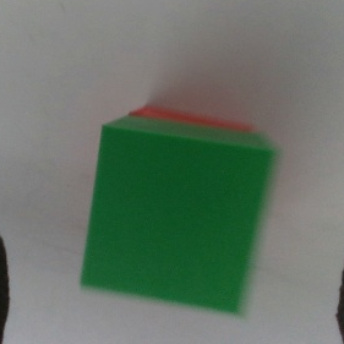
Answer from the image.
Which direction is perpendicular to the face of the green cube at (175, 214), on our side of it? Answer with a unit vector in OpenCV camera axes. [-0.06, 0.11, -0.99]
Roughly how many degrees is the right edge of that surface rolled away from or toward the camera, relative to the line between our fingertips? toward by 7 deg
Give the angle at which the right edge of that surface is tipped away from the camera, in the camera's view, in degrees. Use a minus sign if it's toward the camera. -3
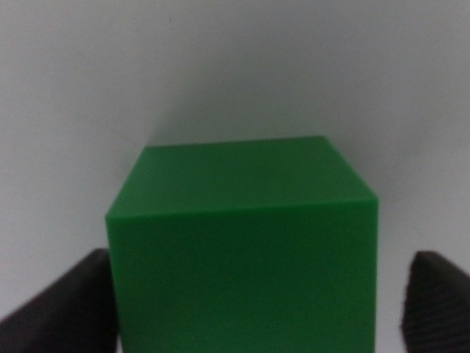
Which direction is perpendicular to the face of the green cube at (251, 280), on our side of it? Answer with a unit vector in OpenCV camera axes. [0.04, 0.29, -0.95]
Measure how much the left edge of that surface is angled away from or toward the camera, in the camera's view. toward by 5 deg
